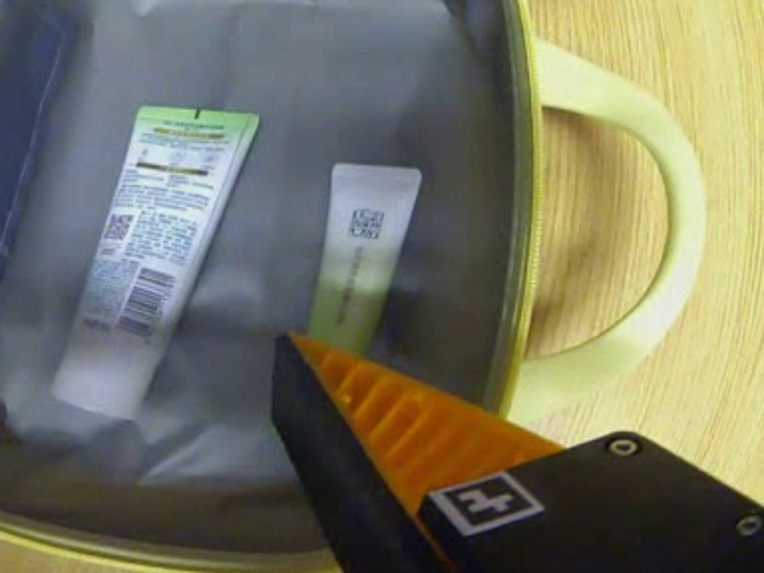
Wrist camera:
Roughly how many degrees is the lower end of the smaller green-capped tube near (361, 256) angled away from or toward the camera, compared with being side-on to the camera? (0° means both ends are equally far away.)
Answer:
toward by 10°
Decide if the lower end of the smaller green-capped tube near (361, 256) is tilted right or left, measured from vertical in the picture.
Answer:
left
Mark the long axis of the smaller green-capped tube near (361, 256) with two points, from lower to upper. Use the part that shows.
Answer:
(334, 347) and (382, 163)
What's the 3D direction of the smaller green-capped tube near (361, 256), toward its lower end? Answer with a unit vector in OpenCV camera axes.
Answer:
x=-0.21, y=0.97, z=-0.12
